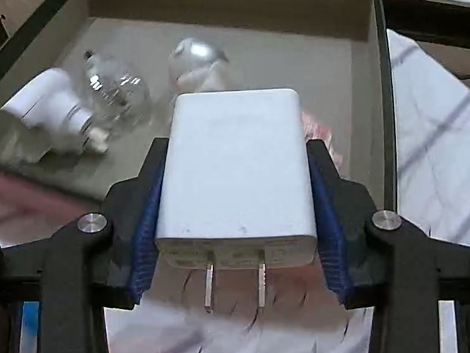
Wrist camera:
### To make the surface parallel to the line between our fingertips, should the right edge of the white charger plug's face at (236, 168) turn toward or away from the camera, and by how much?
turn it away from the camera by 3°

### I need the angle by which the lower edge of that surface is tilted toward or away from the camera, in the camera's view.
toward the camera by 37°

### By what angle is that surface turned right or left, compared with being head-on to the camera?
left by 3°

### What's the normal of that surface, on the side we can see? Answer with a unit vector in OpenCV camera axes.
[-0.05, -0.58, -0.81]

